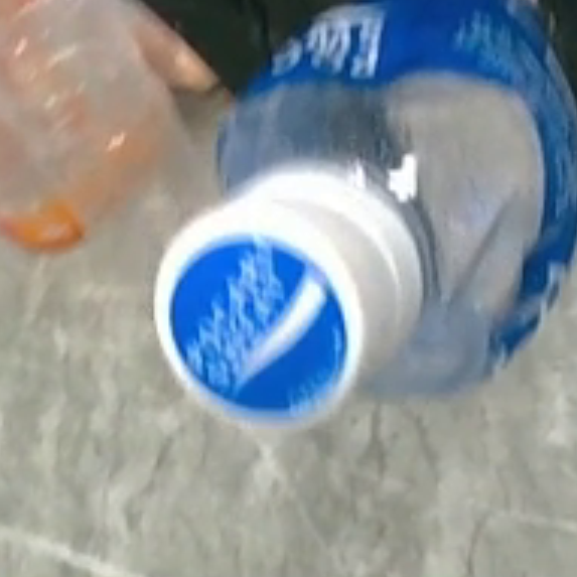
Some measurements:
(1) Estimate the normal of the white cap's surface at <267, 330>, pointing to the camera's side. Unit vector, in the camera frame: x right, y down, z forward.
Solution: [-0.38, 0.25, -0.89]
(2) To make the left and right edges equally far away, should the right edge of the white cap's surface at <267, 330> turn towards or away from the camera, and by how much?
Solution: turn it away from the camera by 24 degrees
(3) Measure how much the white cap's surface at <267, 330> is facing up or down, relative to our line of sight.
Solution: down by 18 degrees
